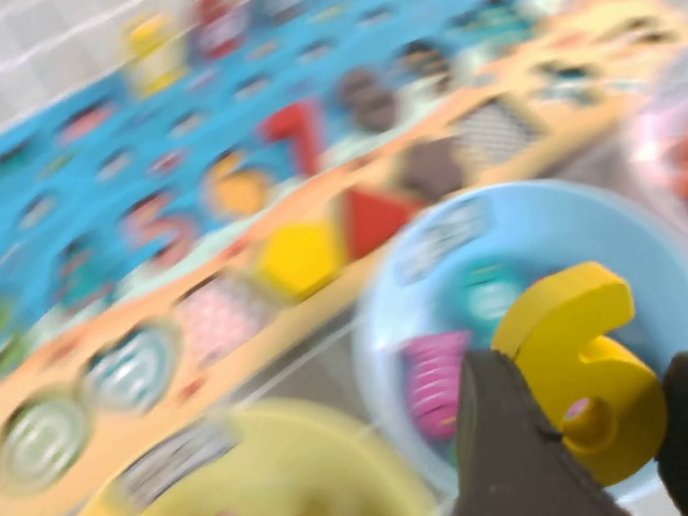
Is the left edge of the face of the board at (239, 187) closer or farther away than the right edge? farther away
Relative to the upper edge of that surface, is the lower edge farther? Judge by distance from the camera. no
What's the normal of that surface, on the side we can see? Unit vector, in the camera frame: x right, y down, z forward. (-0.09, -0.50, -0.86)
